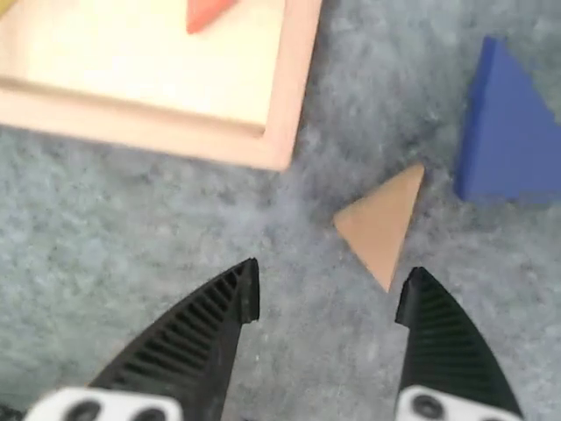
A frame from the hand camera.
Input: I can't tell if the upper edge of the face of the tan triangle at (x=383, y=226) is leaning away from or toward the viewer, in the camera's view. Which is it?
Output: toward the viewer
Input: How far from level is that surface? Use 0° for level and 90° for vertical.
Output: 7°
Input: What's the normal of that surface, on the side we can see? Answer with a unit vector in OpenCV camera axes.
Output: [-0.14, 0.33, -0.93]
